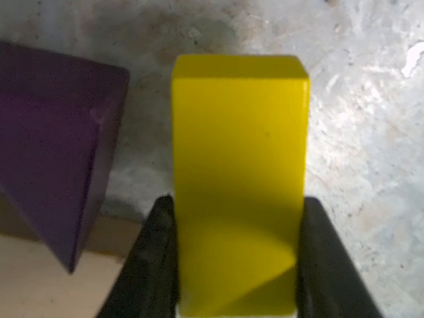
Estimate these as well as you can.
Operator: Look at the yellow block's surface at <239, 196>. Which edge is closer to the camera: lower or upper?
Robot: the upper edge
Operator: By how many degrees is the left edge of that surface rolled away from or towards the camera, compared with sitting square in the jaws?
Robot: 1 degree towards the camera
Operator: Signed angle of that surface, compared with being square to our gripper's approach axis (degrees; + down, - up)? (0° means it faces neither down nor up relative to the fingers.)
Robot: -16
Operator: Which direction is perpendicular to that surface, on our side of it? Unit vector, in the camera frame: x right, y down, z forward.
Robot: (-0.04, 0.54, -0.84)
